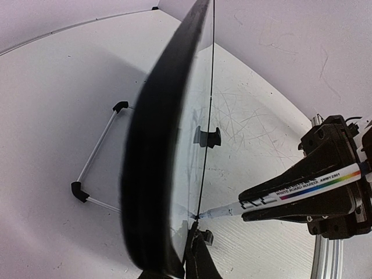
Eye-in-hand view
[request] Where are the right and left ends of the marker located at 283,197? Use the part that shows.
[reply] 365,167 and 198,216
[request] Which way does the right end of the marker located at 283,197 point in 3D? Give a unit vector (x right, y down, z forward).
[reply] x=0.82, y=-0.33, z=-0.47
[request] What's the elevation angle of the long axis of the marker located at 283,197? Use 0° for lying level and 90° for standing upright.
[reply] 59°
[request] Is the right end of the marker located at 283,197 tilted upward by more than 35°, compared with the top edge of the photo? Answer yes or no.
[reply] no
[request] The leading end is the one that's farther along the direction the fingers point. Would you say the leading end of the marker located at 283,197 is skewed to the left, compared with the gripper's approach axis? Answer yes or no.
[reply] yes
